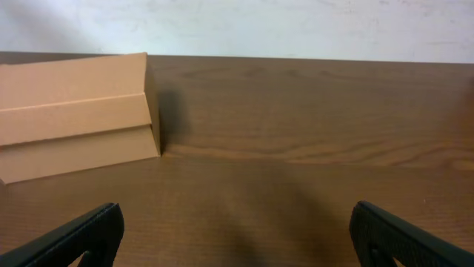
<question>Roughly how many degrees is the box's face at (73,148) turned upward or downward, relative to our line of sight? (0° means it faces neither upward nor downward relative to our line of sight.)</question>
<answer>47 deg down.</answer>
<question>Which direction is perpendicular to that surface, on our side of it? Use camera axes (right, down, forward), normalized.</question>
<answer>x=0.26, y=0.68, z=-0.69</answer>
